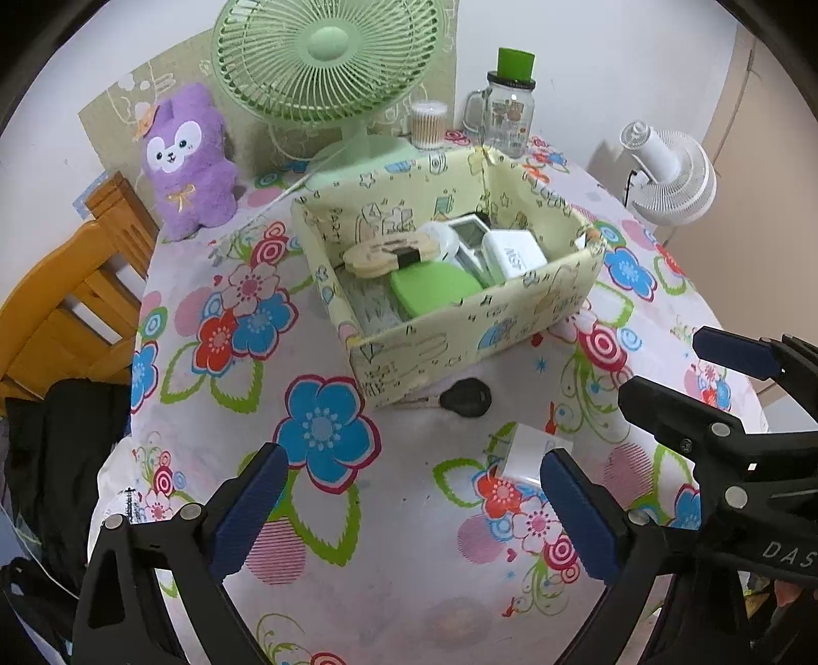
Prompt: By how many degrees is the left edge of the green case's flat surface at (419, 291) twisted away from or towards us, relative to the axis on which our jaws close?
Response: Towards by 21°.

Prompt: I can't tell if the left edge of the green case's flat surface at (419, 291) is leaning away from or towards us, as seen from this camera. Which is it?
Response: Towards.

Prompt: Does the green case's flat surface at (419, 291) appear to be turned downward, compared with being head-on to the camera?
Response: No.

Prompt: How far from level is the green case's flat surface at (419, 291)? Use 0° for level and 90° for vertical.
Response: 23°.

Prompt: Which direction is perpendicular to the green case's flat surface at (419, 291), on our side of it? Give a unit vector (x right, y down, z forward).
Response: [0.36, -0.55, -0.75]

